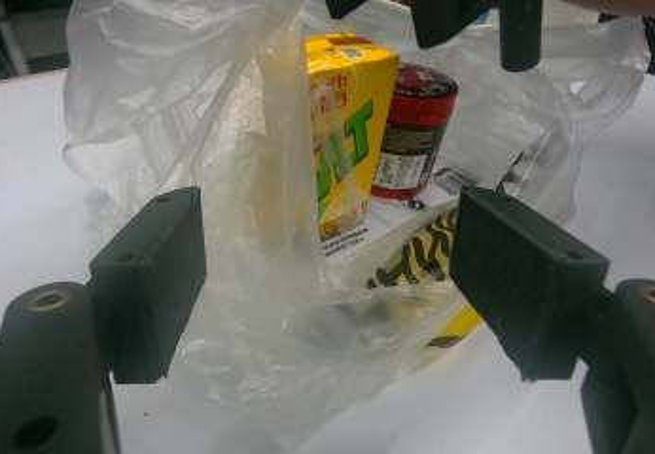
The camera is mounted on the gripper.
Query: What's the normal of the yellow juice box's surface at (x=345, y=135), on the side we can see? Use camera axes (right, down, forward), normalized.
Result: x=0.63, y=0.56, z=-0.54
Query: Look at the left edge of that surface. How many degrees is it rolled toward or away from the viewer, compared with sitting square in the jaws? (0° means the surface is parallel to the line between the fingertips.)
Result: 37 deg toward the viewer
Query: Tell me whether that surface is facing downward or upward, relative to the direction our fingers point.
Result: downward
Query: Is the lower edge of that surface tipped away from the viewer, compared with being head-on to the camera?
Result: yep
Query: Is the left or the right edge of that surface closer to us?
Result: the left edge
